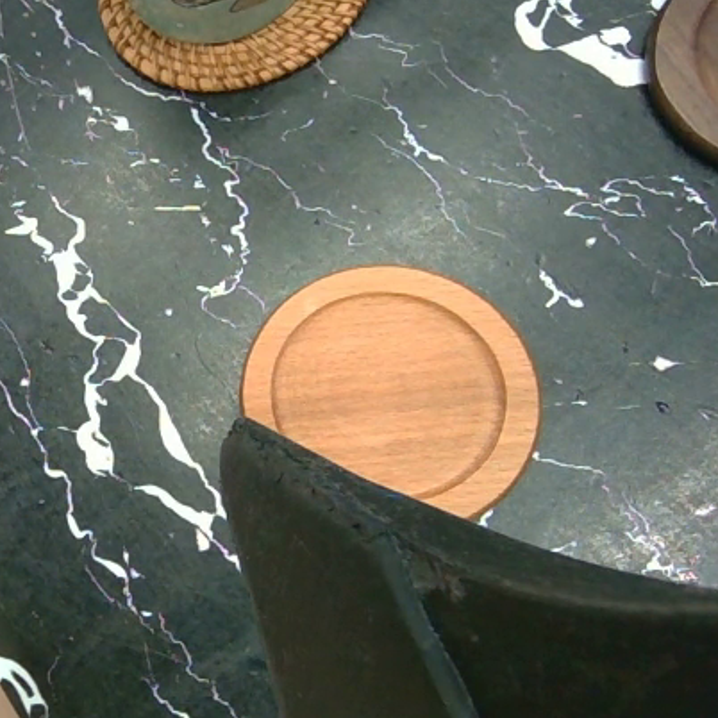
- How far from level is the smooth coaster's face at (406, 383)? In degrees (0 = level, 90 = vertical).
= 1 deg
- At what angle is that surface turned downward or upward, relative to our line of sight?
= 9 deg up
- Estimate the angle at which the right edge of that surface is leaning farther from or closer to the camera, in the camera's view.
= 7 deg farther
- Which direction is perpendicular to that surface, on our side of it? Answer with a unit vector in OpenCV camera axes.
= x=0.08, y=-0.19, z=-0.98
